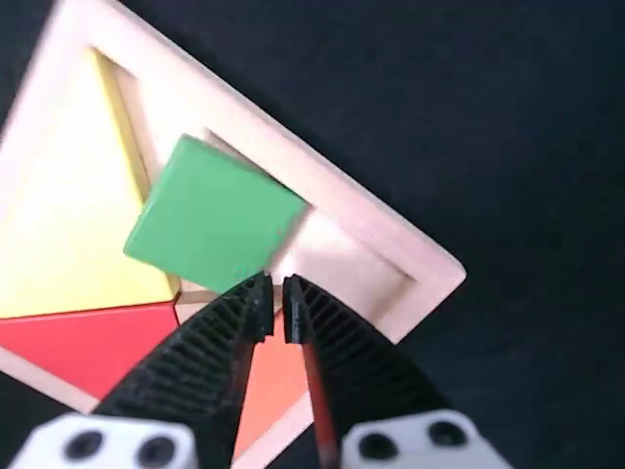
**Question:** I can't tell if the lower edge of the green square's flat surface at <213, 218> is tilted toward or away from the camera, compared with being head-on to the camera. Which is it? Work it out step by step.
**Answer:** Normal (right, down, forward): [0.06, 0.44, -0.90]
Result: Away from the camera

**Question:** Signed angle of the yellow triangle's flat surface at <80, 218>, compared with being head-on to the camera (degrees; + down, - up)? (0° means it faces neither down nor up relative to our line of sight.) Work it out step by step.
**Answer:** Normal (right, down, forward): [-0.02, 0.41, -0.91]
Result: 25

